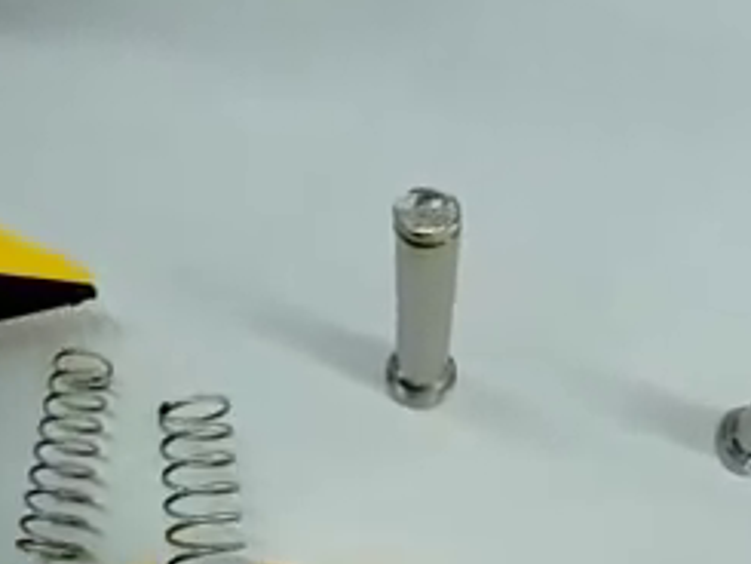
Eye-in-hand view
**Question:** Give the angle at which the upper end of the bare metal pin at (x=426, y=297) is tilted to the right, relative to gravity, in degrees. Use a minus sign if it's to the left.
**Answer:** 0

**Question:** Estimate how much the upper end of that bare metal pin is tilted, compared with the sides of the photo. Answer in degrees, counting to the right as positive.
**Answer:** 2

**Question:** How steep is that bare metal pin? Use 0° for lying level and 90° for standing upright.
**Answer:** 89°

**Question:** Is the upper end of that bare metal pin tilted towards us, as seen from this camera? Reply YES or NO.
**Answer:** YES

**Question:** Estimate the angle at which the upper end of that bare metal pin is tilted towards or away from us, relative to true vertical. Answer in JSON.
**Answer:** {"direction": "towards", "degrees": 1}

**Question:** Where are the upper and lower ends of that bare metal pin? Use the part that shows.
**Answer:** (x=428, y=188) and (x=419, y=405)

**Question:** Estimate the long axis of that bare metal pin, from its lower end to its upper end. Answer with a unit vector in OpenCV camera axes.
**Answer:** (-0.04, -0.60, -0.80)

